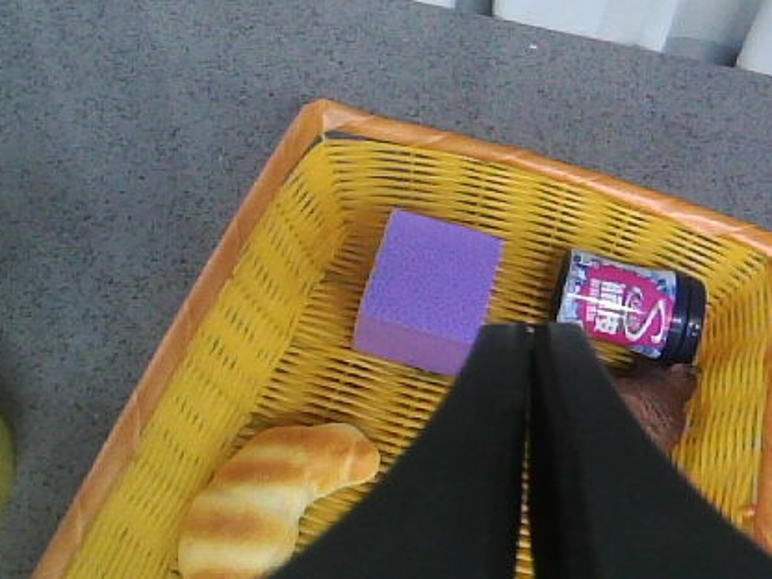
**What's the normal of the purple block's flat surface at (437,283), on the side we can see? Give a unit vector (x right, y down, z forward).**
(0.07, -0.38, -0.92)

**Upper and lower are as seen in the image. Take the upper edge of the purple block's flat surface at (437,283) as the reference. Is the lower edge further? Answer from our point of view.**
no

